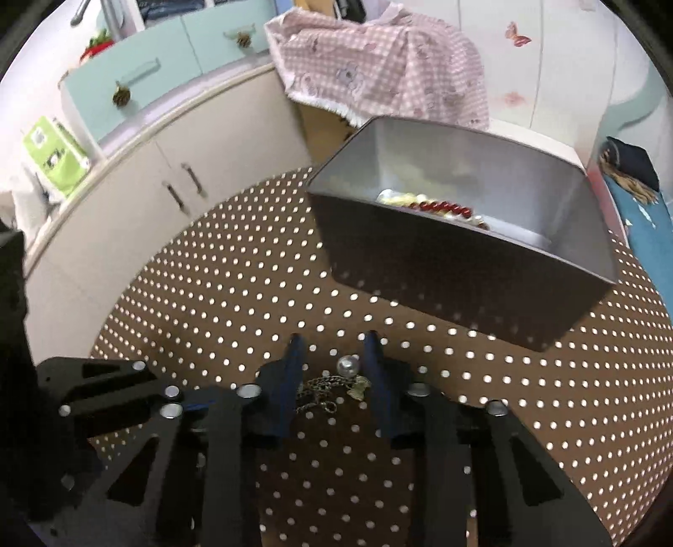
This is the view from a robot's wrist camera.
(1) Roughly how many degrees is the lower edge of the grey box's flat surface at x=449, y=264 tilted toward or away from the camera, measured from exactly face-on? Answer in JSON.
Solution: {"direction": "away", "degrees": 50}
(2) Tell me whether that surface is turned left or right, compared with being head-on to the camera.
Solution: left
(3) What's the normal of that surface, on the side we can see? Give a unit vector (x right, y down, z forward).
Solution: (-0.46, 0.76, -0.45)
